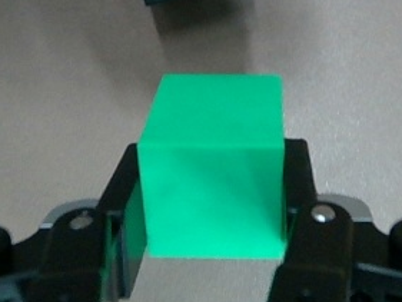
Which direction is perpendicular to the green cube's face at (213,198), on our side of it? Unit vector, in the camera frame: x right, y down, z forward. x=-0.11, y=0.47, z=-0.87
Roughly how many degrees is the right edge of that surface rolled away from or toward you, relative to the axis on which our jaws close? toward by 2 deg
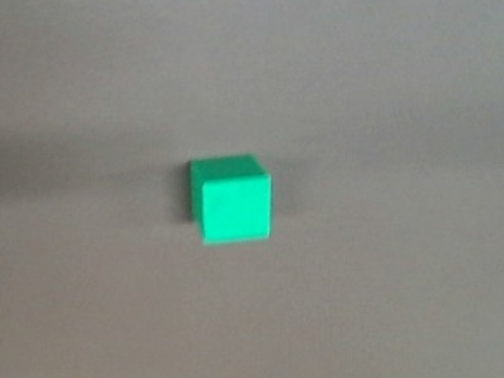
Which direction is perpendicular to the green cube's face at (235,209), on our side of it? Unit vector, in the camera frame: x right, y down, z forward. x=0.16, y=0.31, z=-0.94
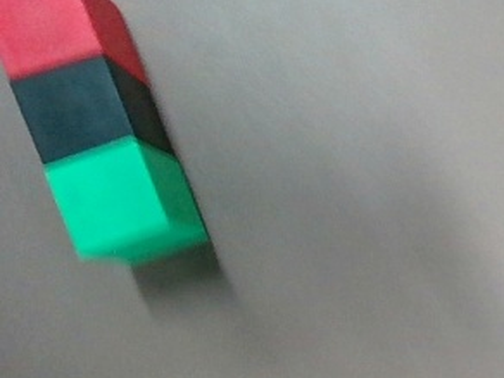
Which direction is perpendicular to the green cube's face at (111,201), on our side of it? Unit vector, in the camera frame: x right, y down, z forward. x=-0.31, y=-0.26, z=-0.92
